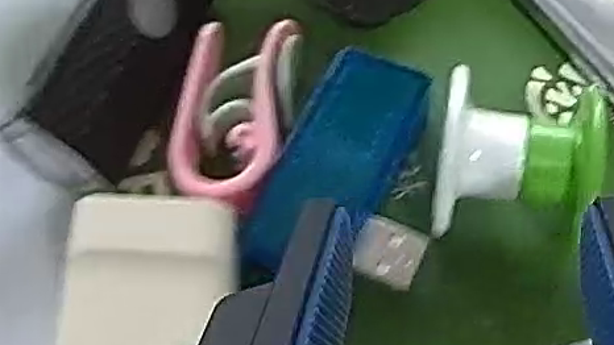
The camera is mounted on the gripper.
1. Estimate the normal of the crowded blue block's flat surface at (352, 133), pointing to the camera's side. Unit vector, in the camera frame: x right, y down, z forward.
x=-0.03, y=-0.47, z=-0.88
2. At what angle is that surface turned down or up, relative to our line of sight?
up by 31°
